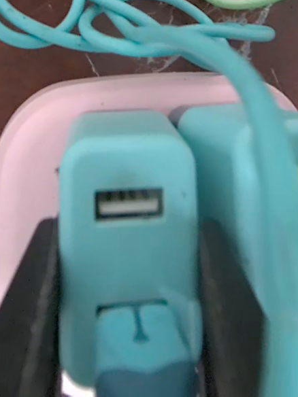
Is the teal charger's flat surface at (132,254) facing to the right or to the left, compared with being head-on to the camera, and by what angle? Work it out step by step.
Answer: Normal (right, down, forward): (0.13, 0.22, -0.97)
Result: 6 deg to the right
